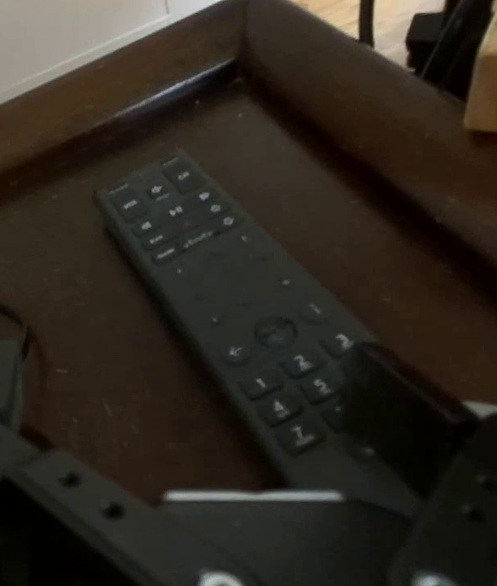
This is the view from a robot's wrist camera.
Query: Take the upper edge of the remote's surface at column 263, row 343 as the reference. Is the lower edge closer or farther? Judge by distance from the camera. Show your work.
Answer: Normal (right, down, forward): (-0.13, -0.57, -0.81)
Result: Closer.
